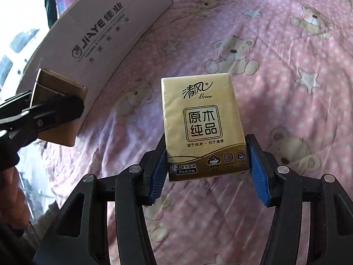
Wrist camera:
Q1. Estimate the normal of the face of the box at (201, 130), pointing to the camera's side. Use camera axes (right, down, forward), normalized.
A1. x=-0.13, y=-0.20, z=-0.97

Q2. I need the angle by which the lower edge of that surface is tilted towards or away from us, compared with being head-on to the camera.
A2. towards us by 12 degrees

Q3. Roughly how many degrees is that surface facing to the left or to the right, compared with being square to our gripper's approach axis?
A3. to the right by 3 degrees

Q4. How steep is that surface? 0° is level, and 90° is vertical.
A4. 19 degrees

